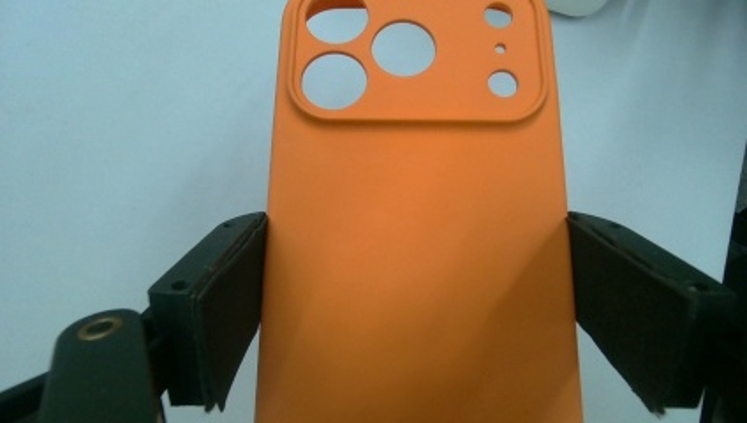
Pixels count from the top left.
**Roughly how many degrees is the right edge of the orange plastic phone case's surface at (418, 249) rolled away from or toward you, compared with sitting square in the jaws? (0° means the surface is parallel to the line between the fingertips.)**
0°.

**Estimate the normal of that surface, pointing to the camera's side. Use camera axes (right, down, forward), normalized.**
[0.01, -0.17, -0.99]

